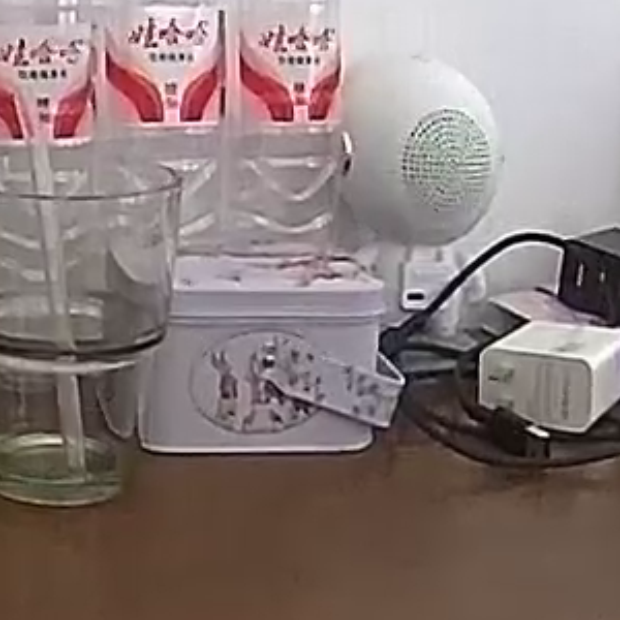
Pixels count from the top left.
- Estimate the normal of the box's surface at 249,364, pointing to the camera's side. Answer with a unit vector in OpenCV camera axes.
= [0.34, 0.19, -0.92]
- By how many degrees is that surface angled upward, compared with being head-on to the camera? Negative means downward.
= -13
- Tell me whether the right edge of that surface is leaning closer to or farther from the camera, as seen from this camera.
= Farther
